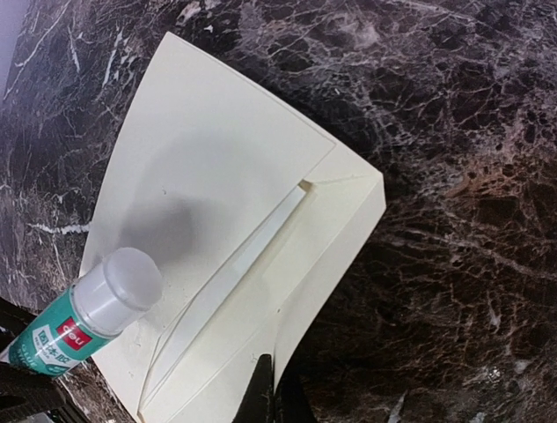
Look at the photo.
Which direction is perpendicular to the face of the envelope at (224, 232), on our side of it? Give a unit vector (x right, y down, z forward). (-0.47, 0.03, -0.88)
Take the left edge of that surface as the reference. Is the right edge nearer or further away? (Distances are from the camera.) nearer
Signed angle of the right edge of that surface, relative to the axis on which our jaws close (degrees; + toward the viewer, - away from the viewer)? 29
